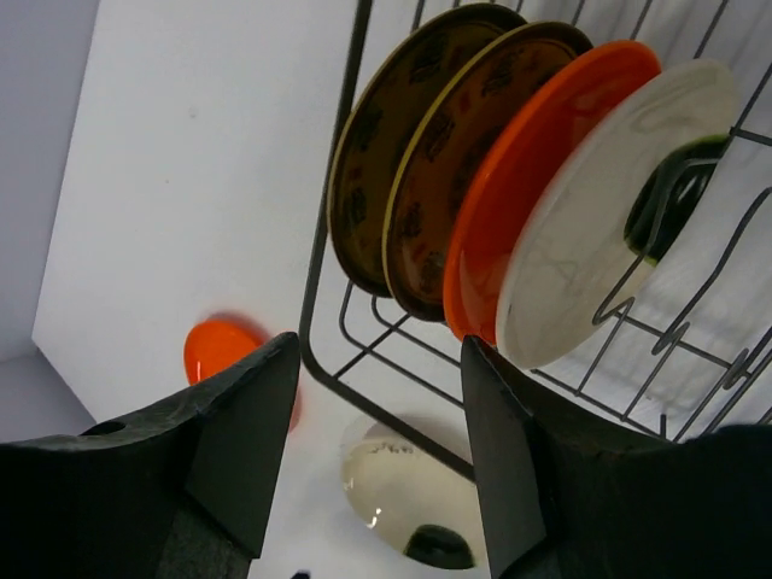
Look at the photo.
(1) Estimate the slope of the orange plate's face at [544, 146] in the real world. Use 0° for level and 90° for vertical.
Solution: 67°
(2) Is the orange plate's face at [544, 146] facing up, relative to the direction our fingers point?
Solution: Yes
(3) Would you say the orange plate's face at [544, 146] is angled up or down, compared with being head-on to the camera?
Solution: Down
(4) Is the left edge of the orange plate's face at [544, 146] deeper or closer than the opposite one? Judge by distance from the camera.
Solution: Closer
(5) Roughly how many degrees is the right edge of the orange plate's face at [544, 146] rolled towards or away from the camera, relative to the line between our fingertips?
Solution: 36° away from the camera
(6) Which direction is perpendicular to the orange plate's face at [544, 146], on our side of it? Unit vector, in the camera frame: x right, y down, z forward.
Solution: (0.57, 0.45, -0.69)
